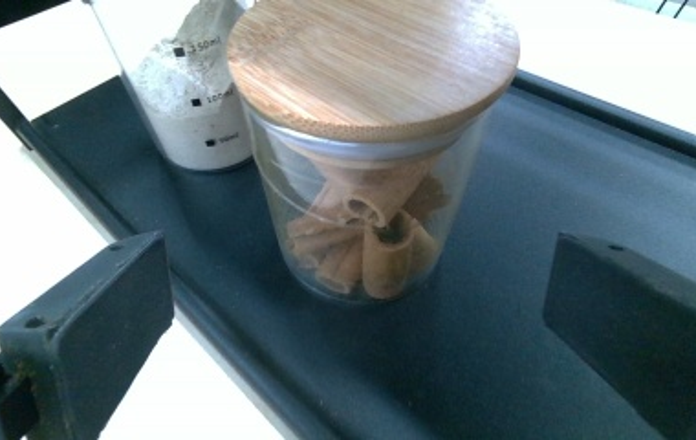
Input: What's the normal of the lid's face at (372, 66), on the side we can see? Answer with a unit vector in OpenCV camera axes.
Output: [0.00, -0.58, -0.82]
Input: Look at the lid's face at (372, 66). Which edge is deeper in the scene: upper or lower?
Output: upper
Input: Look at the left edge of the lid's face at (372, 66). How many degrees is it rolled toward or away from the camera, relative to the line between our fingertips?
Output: 4 degrees away
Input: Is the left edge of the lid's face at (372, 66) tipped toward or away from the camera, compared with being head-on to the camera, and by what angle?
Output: 3 degrees toward
